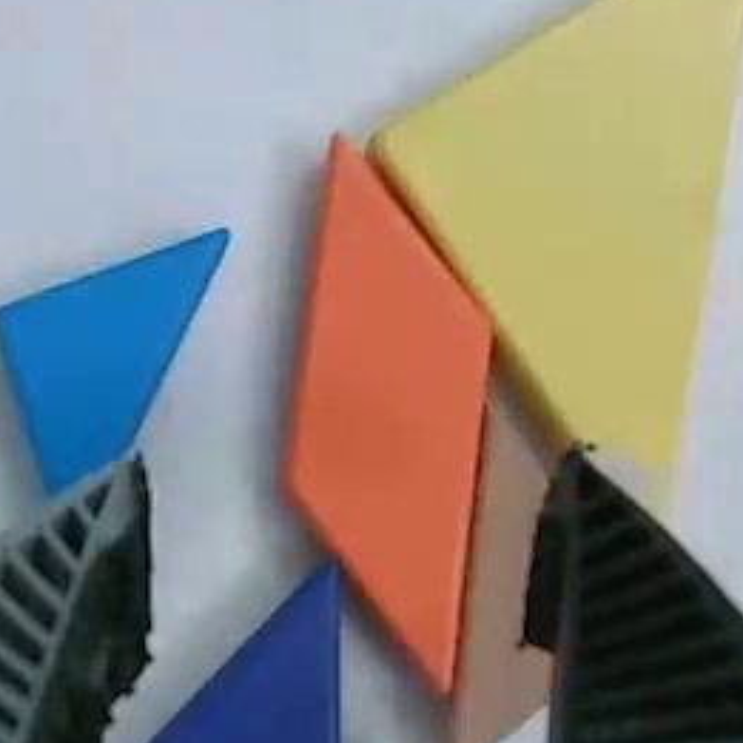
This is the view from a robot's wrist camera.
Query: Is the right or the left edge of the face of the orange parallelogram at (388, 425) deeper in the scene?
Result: Right
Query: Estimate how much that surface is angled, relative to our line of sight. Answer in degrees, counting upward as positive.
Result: 4
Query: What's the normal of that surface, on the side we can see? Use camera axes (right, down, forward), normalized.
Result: x=0.14, y=-0.12, z=-0.98
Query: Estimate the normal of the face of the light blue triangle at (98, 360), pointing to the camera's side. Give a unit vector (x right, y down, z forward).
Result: x=0.18, y=-0.10, z=-0.98
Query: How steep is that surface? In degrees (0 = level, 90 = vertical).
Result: 3°
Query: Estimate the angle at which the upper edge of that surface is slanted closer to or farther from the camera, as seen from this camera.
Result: Farther by 6°
